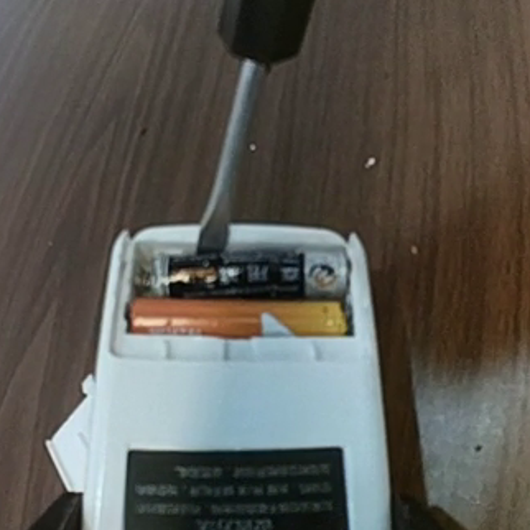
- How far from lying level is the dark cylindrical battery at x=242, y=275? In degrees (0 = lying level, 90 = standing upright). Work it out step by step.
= Ends: left x=135, y=276; right x=348, y=273
Axis, right to left (right, down, forward): [-1.00, 0.02, -0.04]
Up: [-0.50, -0.40, -0.77]
Result: 31°
